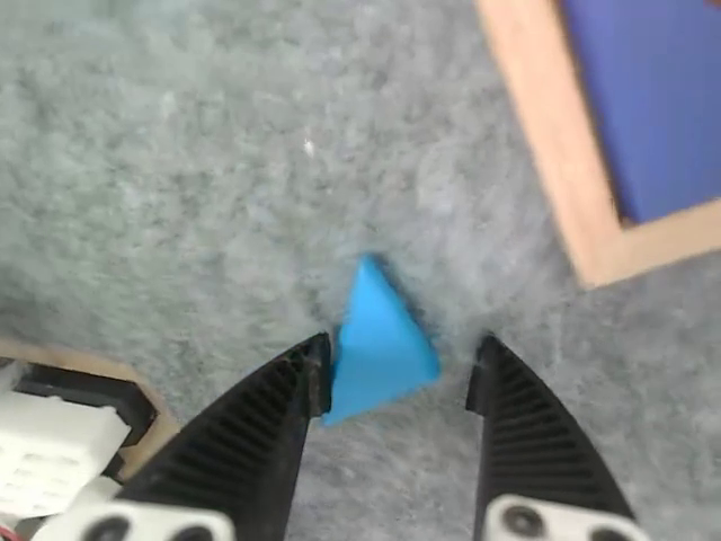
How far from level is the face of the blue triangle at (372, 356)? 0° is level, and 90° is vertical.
5 degrees.
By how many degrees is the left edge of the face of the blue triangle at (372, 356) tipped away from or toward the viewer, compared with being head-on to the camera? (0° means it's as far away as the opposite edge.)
Away from the viewer by 8 degrees.
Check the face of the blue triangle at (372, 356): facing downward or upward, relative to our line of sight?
Downward.
